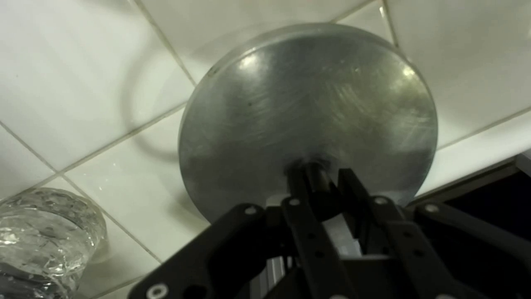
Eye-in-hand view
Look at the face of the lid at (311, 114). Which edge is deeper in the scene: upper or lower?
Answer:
Lower
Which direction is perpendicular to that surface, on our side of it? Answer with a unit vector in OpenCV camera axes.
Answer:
x=0.01, y=0.49, z=-0.87
